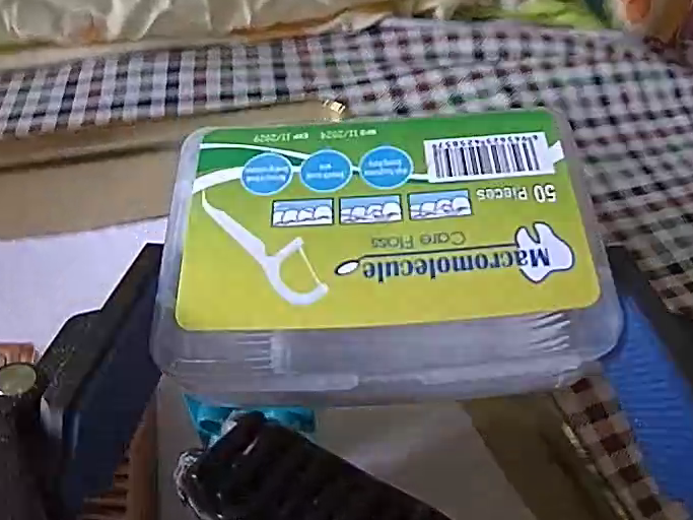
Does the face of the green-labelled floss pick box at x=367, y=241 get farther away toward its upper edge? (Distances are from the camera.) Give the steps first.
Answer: Normal (right, down, forward): [-0.09, -0.44, -0.89]
Result: yes
